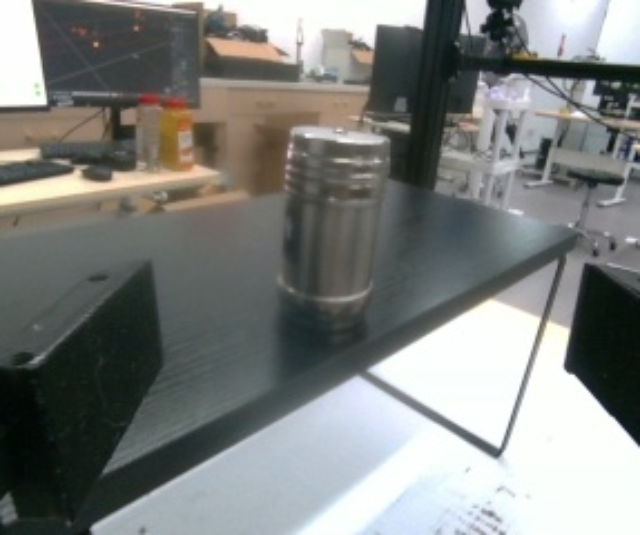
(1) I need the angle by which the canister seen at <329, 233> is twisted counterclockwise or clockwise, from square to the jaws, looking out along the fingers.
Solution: 5° clockwise
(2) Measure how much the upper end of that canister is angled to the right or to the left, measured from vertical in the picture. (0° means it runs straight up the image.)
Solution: 6° to the right
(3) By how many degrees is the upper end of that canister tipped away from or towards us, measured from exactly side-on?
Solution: 21° towards us
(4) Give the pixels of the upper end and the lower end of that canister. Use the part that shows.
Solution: <340, 128> and <318, 335>
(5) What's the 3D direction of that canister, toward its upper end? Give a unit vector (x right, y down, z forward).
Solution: x=0.09, y=-0.91, z=-0.40
